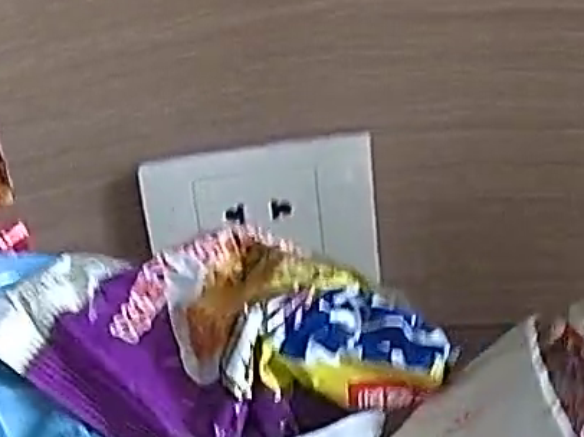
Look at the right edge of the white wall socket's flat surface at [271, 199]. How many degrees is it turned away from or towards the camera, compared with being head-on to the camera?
5° towards the camera.
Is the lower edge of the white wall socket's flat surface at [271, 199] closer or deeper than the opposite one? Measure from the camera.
Deeper.
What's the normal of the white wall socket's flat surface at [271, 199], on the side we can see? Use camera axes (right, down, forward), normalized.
(-0.07, 0.24, -0.97)
